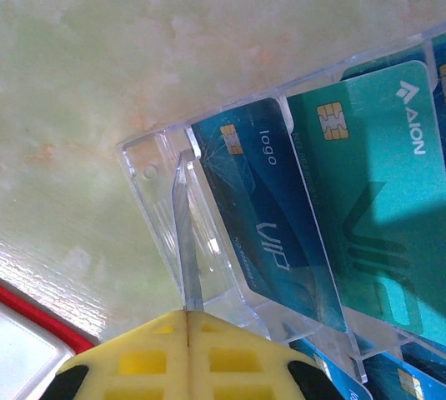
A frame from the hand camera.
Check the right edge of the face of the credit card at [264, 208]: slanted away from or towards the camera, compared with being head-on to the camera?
towards
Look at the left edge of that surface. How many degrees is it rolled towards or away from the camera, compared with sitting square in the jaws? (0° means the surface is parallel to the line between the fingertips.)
away by 54°
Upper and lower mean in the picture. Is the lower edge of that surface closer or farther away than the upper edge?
farther away
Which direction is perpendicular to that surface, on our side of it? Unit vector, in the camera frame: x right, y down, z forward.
[-0.75, 0.44, -0.49]
